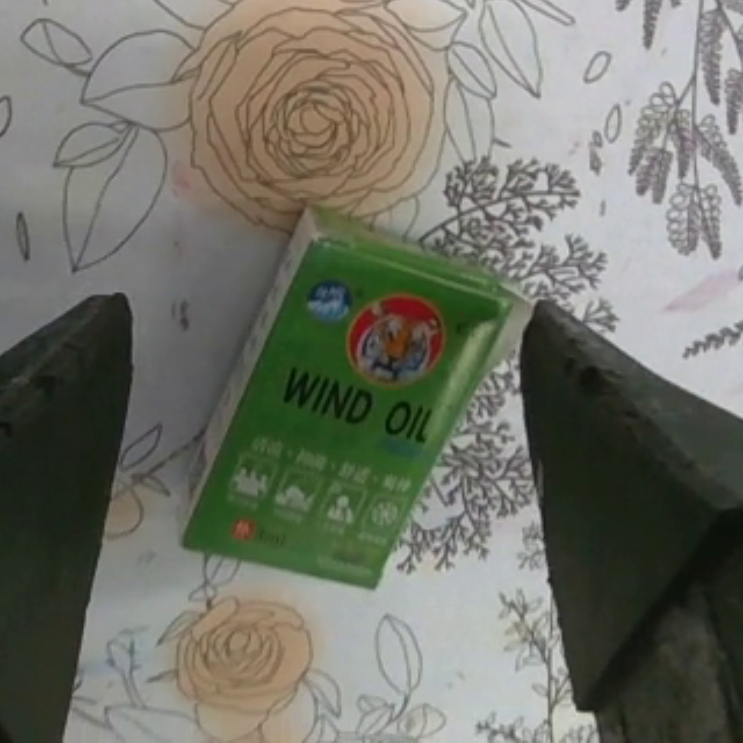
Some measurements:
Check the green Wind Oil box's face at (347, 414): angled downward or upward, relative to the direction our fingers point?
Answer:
upward
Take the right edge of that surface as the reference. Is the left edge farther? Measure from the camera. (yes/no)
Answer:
no
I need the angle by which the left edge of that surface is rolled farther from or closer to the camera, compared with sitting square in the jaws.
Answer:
closer to the camera by 8 degrees
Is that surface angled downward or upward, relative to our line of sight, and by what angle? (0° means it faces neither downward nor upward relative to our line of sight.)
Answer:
downward by 31 degrees
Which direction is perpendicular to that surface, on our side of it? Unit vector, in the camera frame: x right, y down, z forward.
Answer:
[0.16, 0.47, -0.87]
